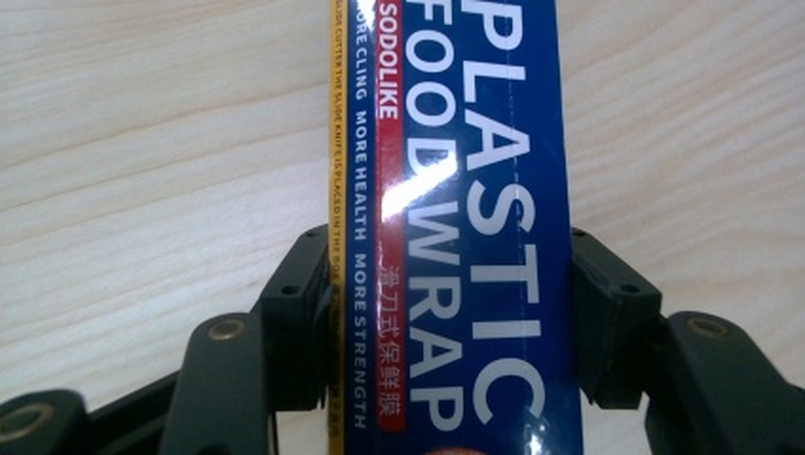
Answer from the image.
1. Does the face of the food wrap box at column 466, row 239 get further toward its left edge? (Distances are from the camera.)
no
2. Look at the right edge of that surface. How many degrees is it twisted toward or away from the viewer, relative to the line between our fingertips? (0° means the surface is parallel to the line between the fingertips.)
7° away from the viewer
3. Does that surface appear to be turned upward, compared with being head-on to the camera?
yes
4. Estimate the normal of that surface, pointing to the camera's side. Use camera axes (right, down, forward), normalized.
(0.12, -0.18, -0.98)
